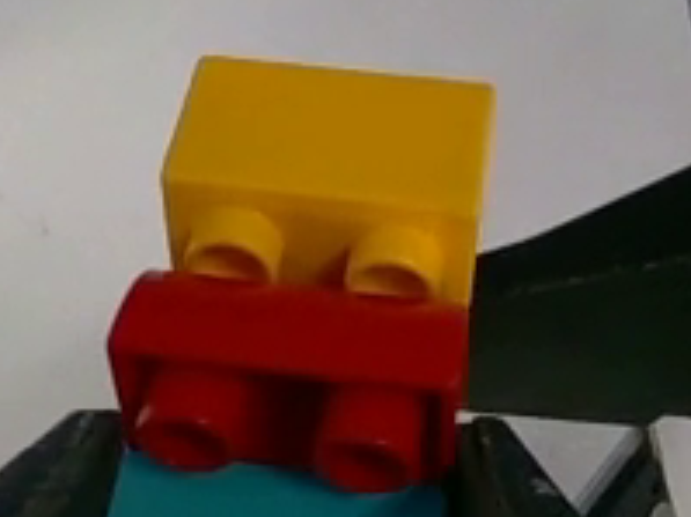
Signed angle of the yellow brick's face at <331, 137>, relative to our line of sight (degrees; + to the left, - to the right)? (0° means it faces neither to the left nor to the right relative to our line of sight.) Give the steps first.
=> Normal (right, down, forward): (0.01, -0.62, -0.79)
Result: 0
